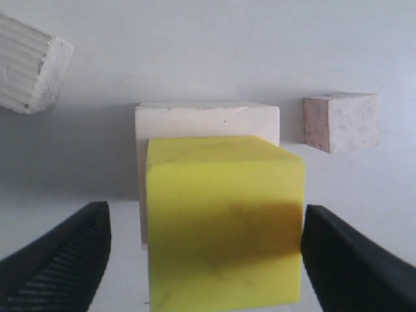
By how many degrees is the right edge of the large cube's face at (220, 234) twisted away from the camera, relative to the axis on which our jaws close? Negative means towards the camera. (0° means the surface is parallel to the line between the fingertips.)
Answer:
9
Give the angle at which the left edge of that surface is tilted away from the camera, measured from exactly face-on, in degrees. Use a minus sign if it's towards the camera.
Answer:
-12
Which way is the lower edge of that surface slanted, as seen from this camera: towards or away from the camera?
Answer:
away from the camera
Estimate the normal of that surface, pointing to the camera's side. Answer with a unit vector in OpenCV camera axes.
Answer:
[0.16, 0.19, -0.97]
